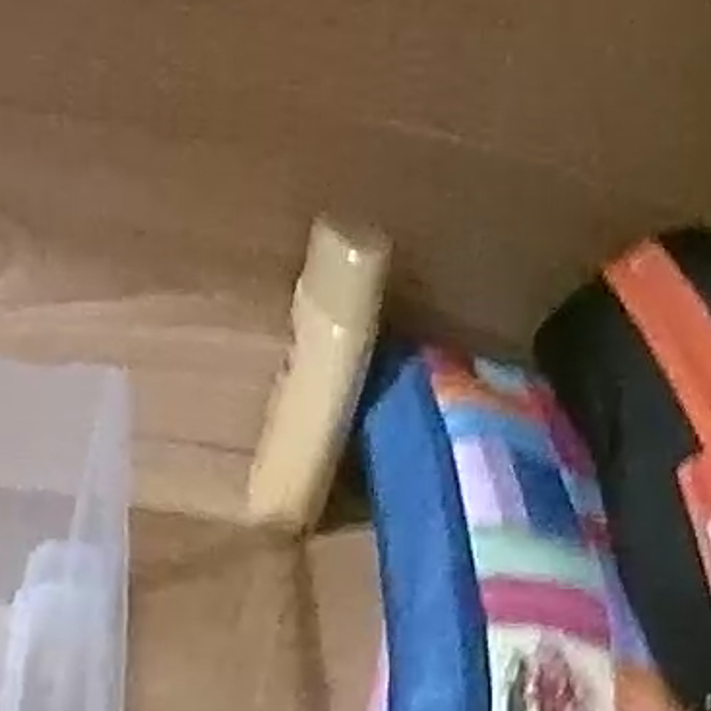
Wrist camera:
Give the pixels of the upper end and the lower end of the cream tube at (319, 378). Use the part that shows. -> (354, 224) and (275, 531)
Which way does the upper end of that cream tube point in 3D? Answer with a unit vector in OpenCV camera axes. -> x=0.25, y=-0.86, z=-0.44
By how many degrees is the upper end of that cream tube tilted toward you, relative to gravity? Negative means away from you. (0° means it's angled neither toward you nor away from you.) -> 0
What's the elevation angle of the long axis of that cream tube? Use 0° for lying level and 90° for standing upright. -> 89 degrees
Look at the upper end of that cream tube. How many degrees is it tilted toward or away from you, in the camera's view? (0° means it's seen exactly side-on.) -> toward by 28 degrees
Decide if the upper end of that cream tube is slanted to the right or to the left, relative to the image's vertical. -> right
